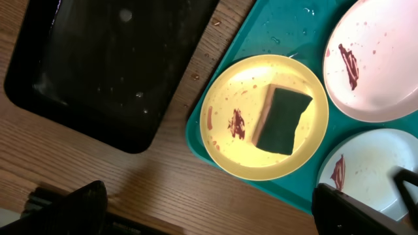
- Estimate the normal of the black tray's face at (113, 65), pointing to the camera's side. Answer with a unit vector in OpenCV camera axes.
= [0.07, 0.24, -0.97]
